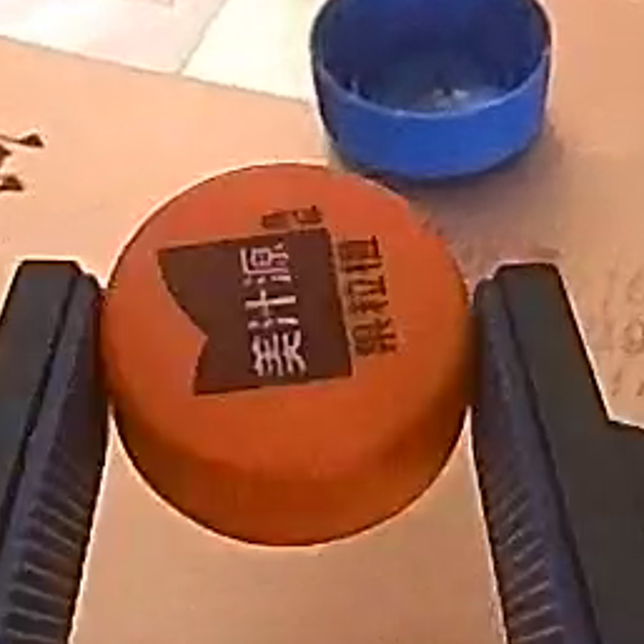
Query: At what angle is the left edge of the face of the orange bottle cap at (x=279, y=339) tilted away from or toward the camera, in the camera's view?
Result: 0 deg.
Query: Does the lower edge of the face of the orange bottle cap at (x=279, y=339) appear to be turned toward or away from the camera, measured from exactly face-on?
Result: Toward.
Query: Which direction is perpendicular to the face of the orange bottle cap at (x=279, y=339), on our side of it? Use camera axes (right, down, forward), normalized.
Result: (0.02, -0.50, -0.87)
